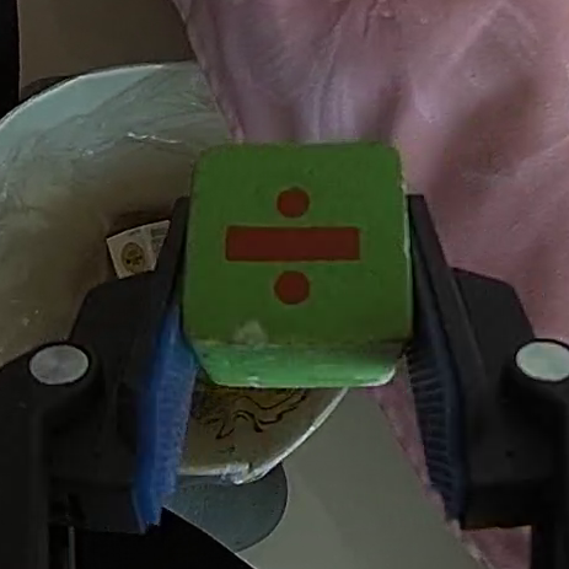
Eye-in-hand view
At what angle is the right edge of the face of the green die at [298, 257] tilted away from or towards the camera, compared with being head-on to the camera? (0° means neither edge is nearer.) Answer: 0°
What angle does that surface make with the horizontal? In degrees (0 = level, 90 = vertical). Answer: 8°
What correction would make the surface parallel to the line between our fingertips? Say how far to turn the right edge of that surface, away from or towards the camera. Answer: Turn it 1° away from the camera
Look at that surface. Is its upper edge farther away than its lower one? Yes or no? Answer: Yes
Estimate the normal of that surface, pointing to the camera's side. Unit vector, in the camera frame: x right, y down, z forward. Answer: (-0.02, -0.25, -0.97)
